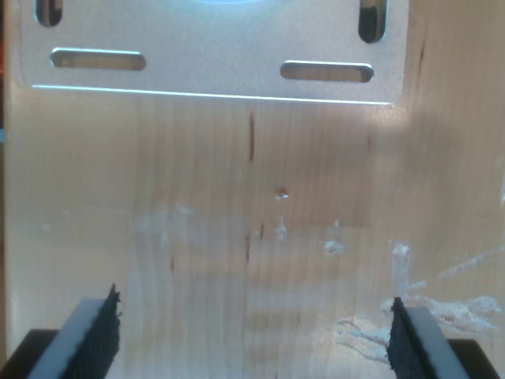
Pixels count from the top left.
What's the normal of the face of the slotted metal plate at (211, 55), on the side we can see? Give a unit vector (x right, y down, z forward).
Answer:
x=-0.02, y=0.16, z=-0.99
